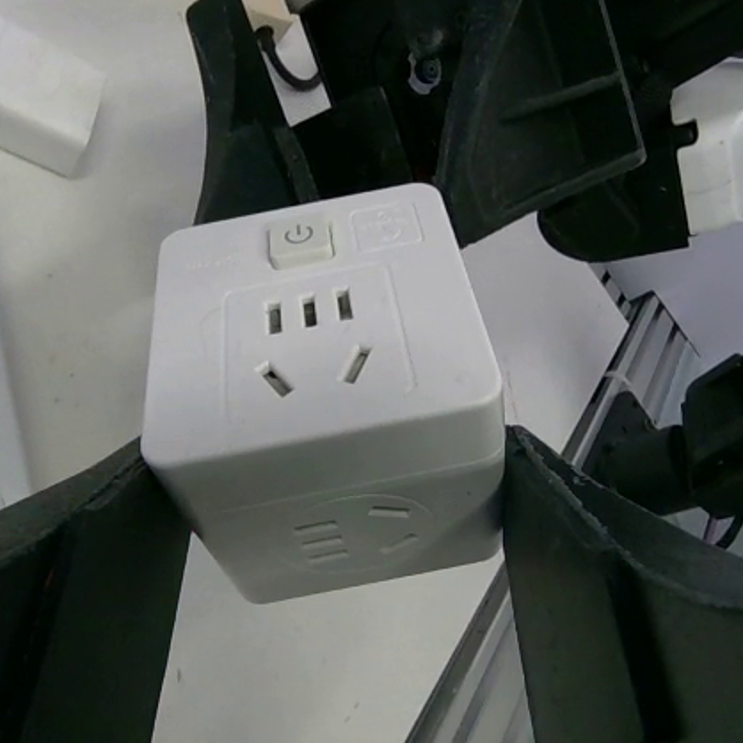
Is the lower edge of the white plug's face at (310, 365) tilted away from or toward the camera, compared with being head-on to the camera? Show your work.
Normal (right, down, forward): (-0.13, -0.61, -0.78)
Result: Toward

